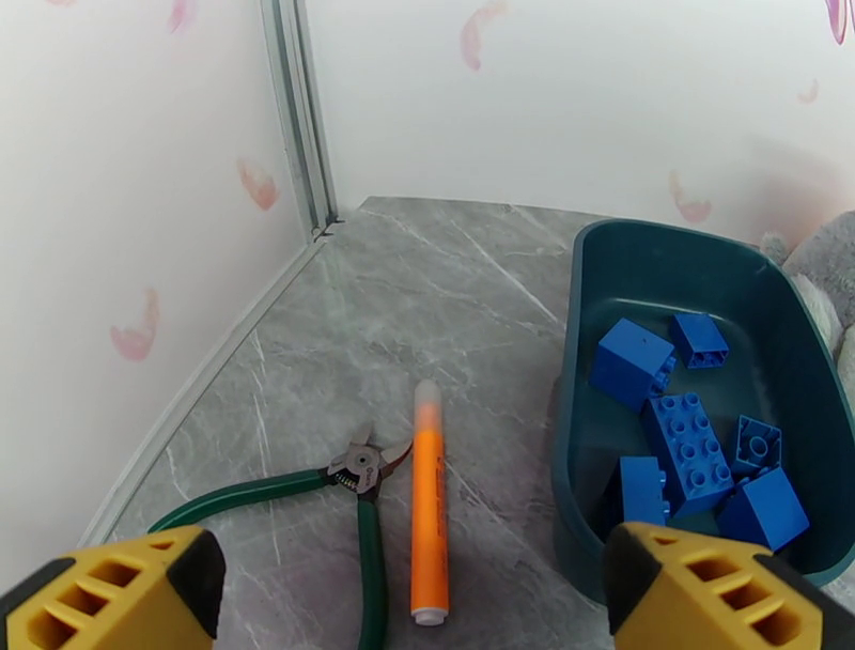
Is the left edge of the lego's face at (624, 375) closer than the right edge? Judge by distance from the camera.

no

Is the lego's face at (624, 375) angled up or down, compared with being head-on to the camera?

down

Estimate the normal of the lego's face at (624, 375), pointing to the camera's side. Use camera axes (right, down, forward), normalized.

(-0.73, 0.44, -0.52)

